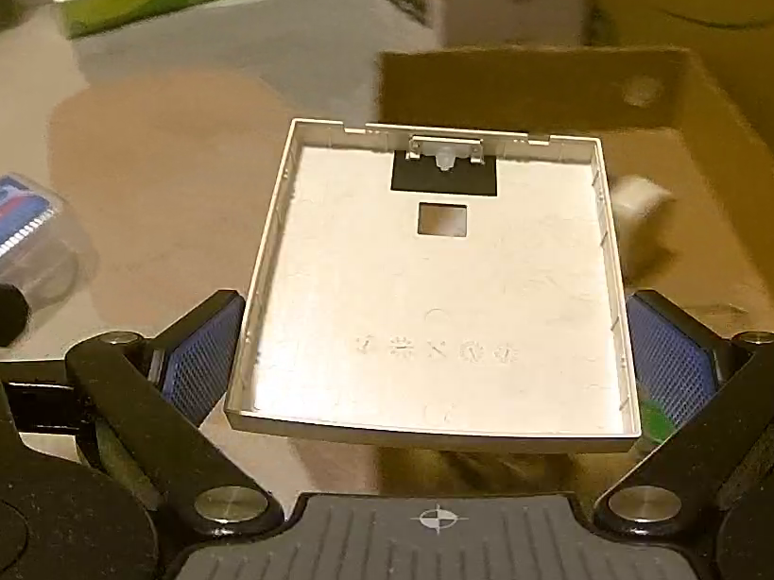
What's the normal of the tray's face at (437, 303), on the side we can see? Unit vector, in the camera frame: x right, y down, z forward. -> [-0.04, -0.54, -0.84]
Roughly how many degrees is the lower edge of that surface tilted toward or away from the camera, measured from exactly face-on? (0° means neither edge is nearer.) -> toward the camera by 31 degrees
